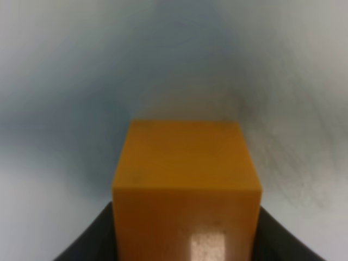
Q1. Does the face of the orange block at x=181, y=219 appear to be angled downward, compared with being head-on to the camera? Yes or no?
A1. yes

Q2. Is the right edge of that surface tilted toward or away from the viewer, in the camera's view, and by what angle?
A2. 3 degrees away from the viewer

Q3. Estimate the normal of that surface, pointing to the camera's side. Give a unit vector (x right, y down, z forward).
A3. [0.02, 0.33, -0.94]

